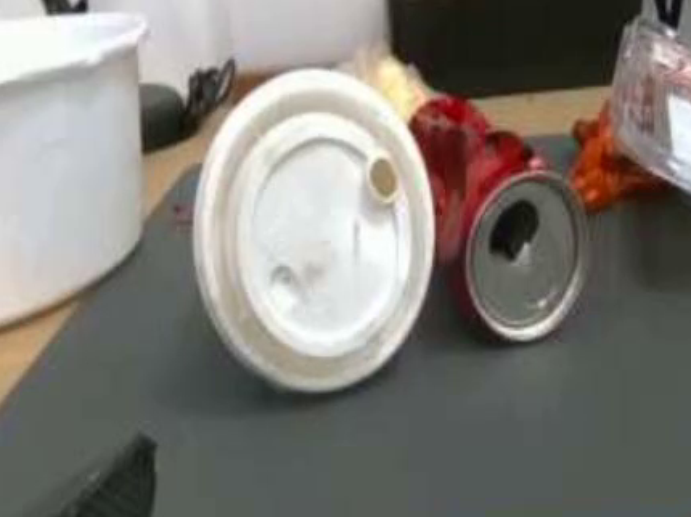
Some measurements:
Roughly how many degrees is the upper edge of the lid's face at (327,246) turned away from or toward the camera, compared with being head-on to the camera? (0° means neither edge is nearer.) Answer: 0 degrees
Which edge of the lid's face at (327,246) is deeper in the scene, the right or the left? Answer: Right
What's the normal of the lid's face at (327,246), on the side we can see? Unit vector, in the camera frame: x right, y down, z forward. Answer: x=0.20, y=0.00, z=-0.98
